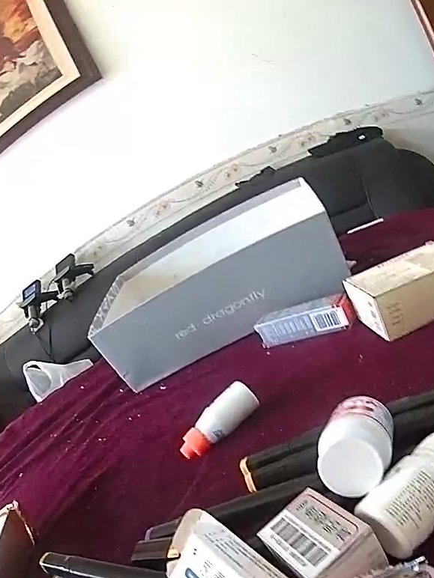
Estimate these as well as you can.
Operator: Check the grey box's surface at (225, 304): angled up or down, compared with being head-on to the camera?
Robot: down
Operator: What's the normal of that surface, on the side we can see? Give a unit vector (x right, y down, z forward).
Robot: [-0.01, 0.43, -0.90]
